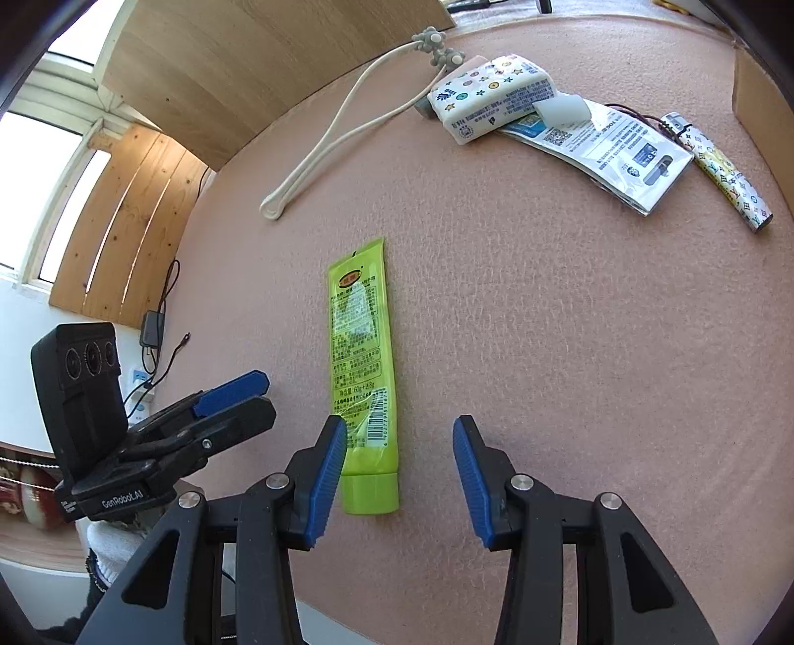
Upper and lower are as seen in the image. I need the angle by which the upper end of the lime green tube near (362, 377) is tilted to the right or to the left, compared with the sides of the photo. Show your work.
Ends: upper (351, 240); lower (379, 514)
Result: 6° to the left

